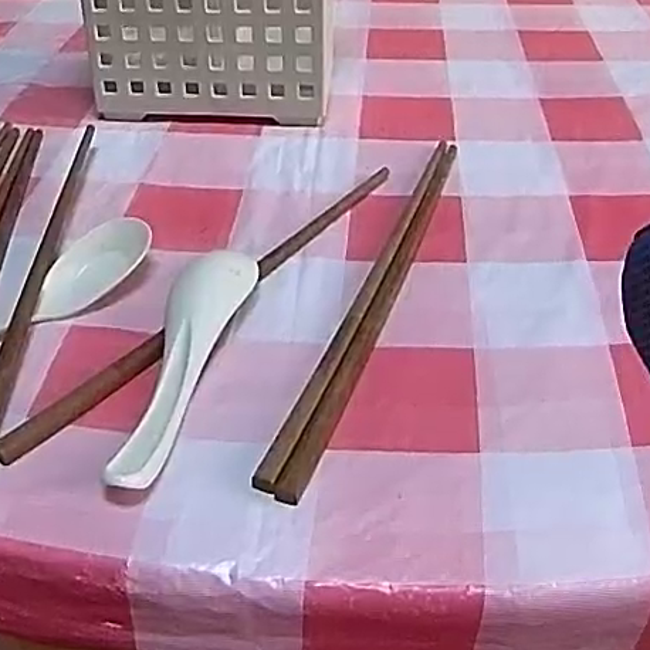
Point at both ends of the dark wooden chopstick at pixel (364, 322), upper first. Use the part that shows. (451, 144) and (270, 496)
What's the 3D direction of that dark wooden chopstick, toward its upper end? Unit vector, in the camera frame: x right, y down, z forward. [0.34, -0.62, 0.71]
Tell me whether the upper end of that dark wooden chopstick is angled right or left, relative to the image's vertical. right
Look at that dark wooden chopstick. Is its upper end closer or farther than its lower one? farther
